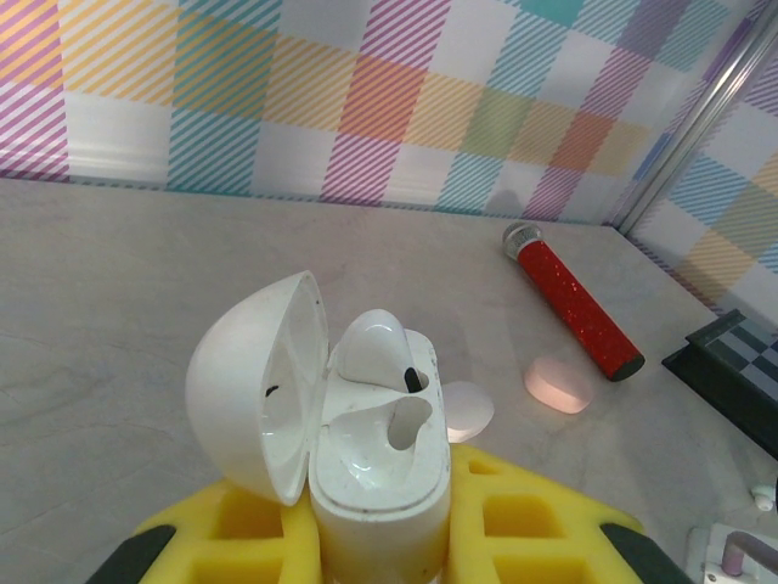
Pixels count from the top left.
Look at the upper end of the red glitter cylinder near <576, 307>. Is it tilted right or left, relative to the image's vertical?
left

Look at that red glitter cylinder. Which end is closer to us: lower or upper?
the lower end

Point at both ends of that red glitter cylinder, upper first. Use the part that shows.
<525, 244> and <630, 375>

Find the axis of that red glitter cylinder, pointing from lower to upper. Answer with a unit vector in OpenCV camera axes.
[-0.33, -0.70, 0.63]

